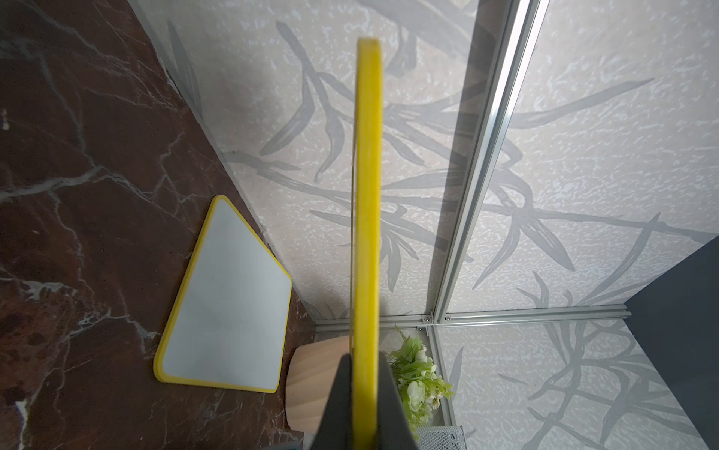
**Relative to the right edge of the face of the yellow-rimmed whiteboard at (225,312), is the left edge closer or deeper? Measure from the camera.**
closer

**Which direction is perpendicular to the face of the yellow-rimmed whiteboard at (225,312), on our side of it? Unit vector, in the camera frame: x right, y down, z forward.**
(0.99, -0.07, -0.08)

